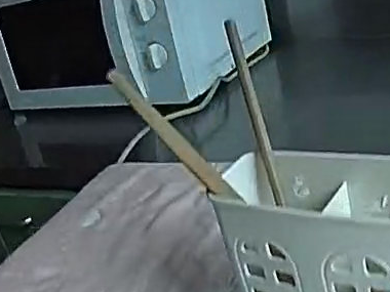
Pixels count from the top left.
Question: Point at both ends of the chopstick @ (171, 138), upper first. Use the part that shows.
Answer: (109, 71) and (235, 204)

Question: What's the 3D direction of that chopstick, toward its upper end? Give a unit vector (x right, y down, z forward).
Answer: x=-0.66, y=-0.70, z=-0.28

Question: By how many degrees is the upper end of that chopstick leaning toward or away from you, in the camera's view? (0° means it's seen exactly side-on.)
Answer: Toward by 15°

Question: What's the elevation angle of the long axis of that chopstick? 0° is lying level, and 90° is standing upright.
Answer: 63°

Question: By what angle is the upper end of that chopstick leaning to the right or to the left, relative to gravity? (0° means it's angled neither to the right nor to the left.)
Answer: Left by 26°

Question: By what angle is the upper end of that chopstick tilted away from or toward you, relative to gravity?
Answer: Away by 6°

